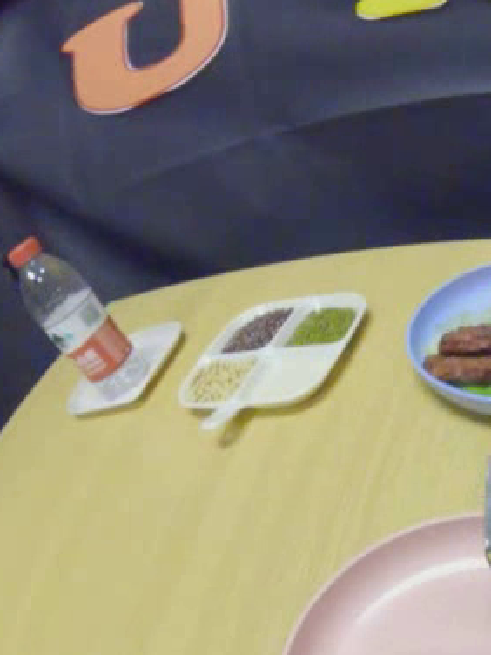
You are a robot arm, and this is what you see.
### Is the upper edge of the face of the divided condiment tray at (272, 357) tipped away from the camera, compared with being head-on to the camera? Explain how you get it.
Normal (right, down, forward): x=-0.41, y=-0.78, z=-0.47
Result: Yes.

